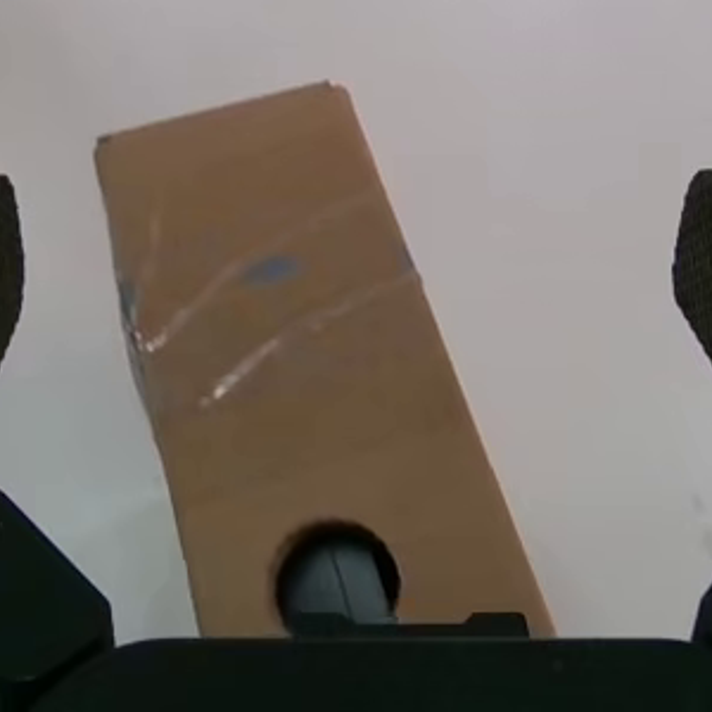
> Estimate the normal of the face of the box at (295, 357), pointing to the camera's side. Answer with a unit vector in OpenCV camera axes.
[0.02, -0.35, -0.93]
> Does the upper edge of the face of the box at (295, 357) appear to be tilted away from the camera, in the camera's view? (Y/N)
Y
